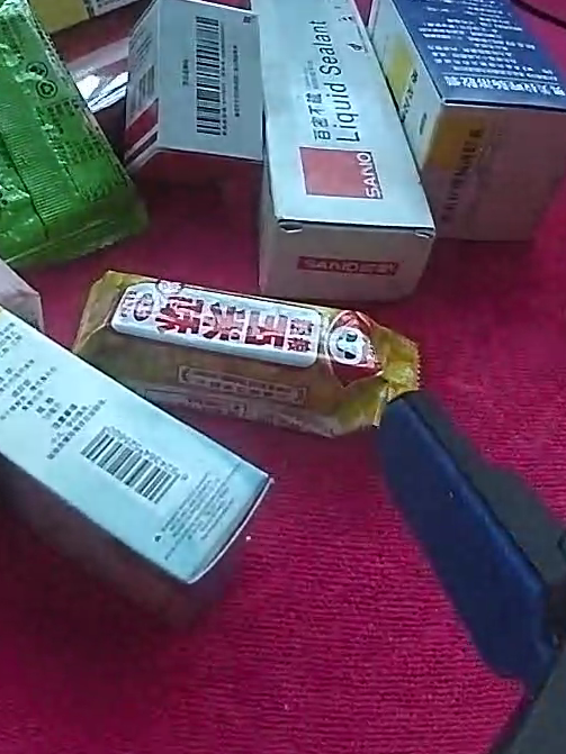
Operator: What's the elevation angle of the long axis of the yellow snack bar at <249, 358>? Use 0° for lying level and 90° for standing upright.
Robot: 1°
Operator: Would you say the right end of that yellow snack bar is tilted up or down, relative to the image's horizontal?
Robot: down
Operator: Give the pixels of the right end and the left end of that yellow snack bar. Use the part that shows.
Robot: <418, 389> and <80, 321>
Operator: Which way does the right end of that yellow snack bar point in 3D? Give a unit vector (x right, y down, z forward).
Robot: x=0.98, y=0.21, z=0.03
